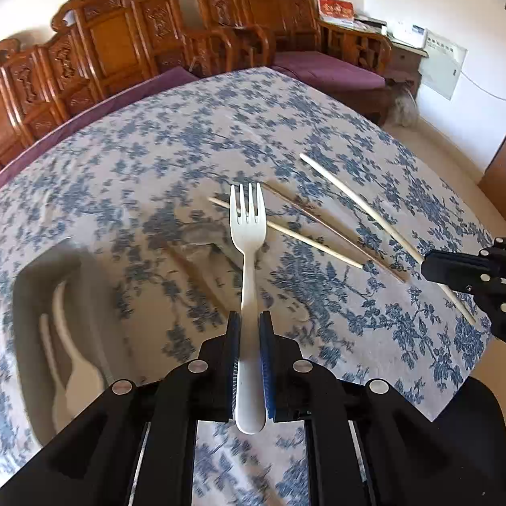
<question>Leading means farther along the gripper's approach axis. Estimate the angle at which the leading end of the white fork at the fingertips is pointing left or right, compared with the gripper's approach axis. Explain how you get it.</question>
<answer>Ends: upper (247, 183); lower (251, 434)
Axis, lower to upper (right, down, forward): x=-0.02, y=-0.74, z=0.67
Fingers: x=-0.02, y=-0.25, z=0.97
Result: 1° left</answer>
